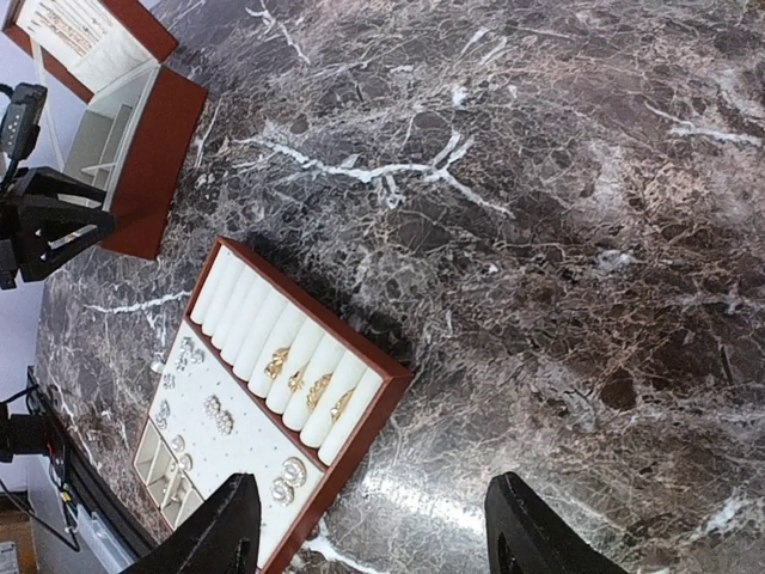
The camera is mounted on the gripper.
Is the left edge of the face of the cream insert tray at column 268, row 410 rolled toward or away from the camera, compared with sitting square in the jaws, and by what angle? 30° away
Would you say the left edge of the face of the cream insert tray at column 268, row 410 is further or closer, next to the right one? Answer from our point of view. further
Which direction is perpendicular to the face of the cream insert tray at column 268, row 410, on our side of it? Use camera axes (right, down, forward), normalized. (-0.48, -0.17, -0.86)
